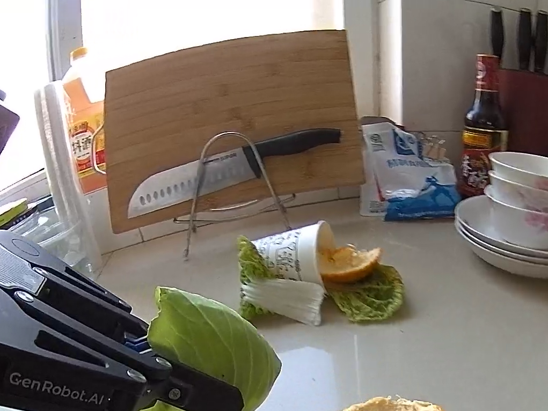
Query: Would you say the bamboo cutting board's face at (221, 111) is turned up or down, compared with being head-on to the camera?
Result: up
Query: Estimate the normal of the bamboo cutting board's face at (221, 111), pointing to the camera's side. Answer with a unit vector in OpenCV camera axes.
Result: [0.03, -0.11, -0.99]
